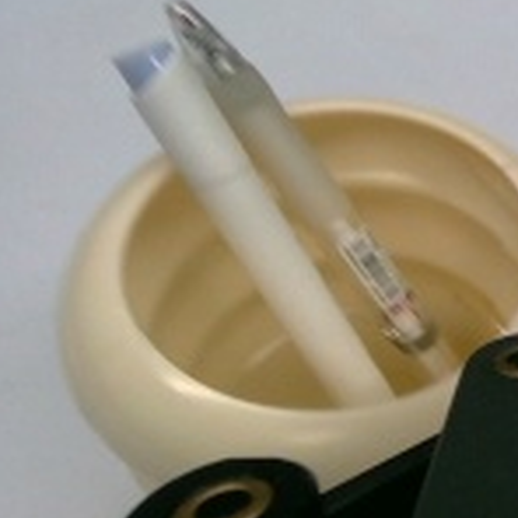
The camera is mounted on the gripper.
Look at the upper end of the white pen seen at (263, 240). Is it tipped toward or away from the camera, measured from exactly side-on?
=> Toward the camera
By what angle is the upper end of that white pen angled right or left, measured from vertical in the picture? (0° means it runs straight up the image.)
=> Left by 33 degrees
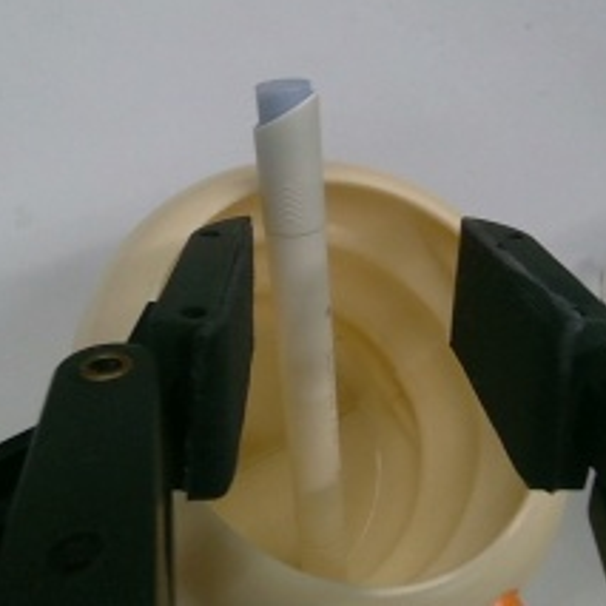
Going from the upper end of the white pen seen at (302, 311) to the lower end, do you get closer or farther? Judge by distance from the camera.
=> Farther
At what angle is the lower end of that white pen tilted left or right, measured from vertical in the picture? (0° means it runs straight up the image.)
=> Right by 5 degrees
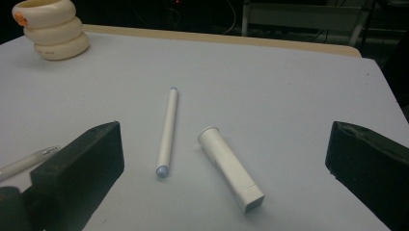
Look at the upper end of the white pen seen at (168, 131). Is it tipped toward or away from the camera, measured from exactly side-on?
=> Away from the camera
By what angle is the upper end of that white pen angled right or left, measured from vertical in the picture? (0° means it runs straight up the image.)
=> Right by 9 degrees
